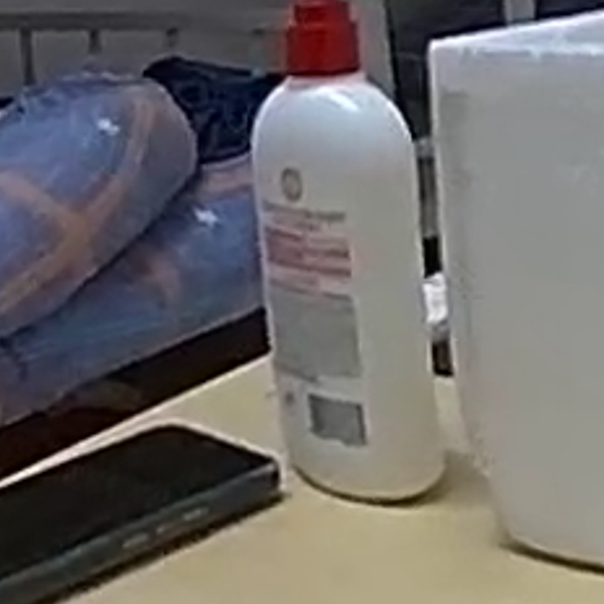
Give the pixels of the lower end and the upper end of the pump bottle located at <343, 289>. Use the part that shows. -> <367, 508> and <328, 69>
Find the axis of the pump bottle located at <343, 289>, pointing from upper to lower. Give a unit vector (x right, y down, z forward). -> x=0.09, y=0.96, z=0.25
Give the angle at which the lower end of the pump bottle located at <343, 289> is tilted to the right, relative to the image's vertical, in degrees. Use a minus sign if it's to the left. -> 5
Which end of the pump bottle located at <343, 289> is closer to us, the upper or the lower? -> the upper end
